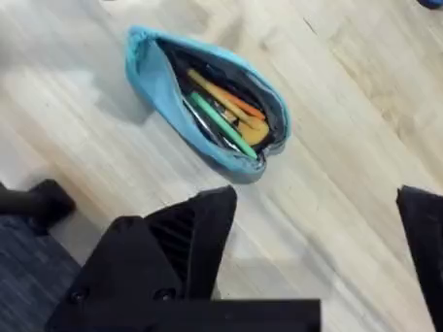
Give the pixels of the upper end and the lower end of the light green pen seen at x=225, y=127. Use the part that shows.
x=192, y=92 and x=256, y=159
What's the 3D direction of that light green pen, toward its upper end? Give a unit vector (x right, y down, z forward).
x=-0.69, y=-0.73, z=0.01
